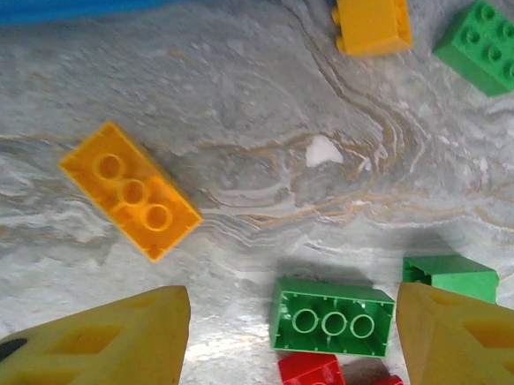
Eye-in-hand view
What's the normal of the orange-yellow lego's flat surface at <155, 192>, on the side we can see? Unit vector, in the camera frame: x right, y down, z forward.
(0.11, 0.06, -0.99)
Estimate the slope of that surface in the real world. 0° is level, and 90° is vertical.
3°
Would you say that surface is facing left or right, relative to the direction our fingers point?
right
